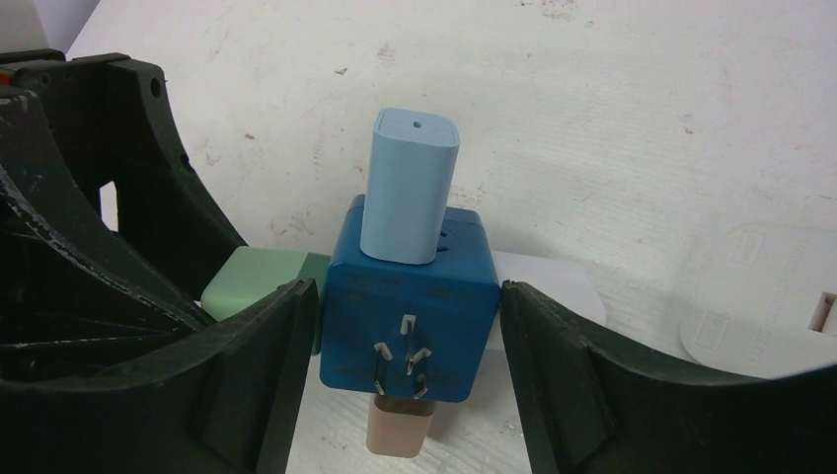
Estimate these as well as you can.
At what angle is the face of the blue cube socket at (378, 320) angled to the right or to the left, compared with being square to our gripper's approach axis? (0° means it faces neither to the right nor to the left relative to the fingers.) Left by 2°.
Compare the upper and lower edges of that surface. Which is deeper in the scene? Lower.
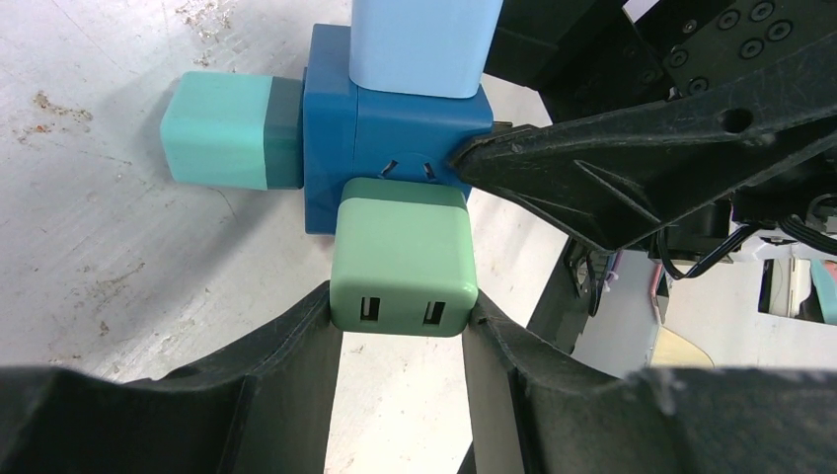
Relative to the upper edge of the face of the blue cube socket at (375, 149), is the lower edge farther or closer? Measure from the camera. Farther.
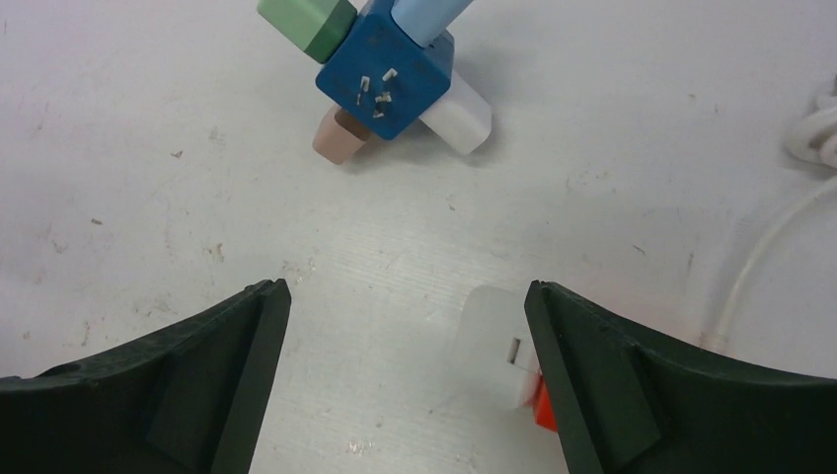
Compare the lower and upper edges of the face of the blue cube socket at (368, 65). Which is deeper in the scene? Lower.
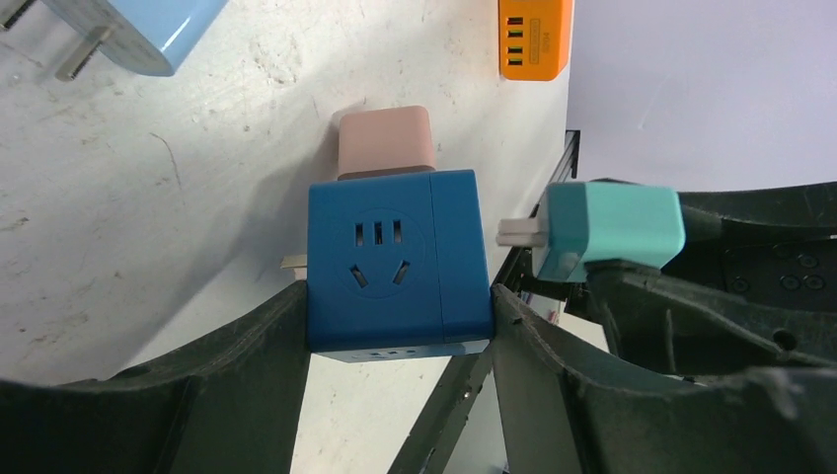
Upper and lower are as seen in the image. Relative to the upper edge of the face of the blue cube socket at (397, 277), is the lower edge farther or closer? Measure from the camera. Closer.
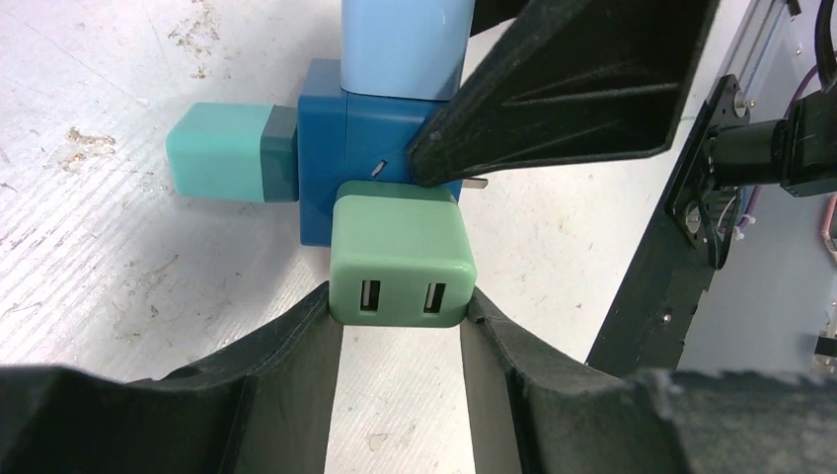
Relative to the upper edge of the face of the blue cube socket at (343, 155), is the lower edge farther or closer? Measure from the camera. Farther.
